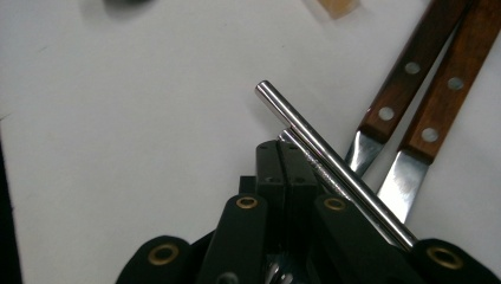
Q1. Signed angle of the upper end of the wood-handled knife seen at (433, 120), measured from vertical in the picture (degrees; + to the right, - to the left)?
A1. 27

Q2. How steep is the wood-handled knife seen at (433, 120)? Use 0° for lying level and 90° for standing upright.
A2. 4°

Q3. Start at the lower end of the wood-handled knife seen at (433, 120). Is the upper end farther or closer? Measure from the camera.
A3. farther

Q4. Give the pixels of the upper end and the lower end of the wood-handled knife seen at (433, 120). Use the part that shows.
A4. (497, 0) and (386, 213)

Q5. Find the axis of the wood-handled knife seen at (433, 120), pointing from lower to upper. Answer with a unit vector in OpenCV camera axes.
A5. [0.54, -0.83, 0.17]

